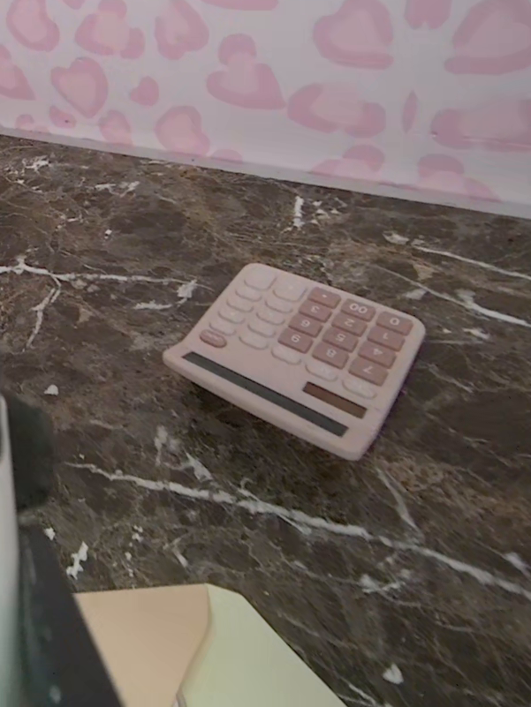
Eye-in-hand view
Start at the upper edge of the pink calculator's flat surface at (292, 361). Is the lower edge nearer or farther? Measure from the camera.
nearer
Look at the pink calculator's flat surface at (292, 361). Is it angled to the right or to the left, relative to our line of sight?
to the right
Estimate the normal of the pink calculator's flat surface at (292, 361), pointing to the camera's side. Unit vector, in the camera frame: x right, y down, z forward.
[0.12, -0.70, -0.70]
